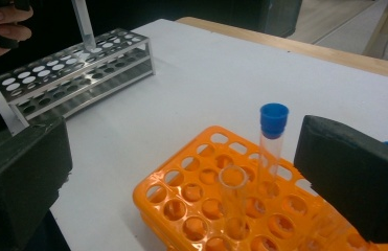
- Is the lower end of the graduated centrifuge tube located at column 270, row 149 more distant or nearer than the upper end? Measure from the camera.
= more distant
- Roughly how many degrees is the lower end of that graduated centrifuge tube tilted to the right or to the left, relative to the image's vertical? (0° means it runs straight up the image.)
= 7 deg left
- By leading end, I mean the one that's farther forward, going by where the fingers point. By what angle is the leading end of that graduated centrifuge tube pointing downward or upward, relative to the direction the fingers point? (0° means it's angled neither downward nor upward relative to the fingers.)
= 66 deg down
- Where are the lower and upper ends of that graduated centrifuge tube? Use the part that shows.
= column 264, row 196 and column 275, row 103
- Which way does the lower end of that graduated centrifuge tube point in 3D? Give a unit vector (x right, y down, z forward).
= (0.14, 0.73, 0.67)
